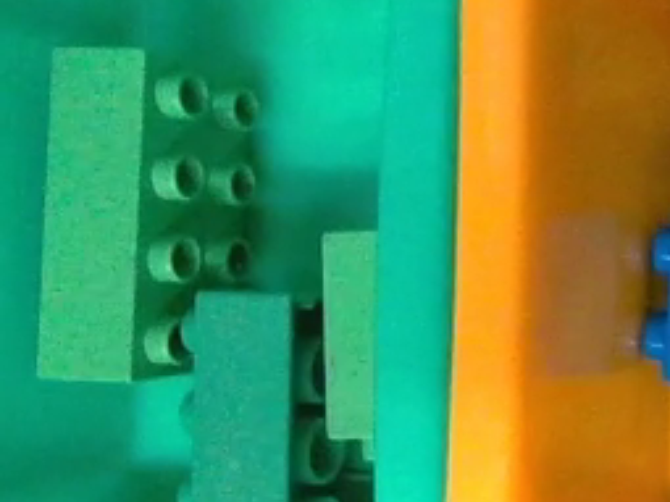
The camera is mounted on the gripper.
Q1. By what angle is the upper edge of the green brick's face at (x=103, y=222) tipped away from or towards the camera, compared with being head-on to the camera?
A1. 4 degrees away

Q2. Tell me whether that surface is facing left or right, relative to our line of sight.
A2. left

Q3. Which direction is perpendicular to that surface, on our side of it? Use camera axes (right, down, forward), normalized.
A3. x=-0.47, y=-0.04, z=-0.88

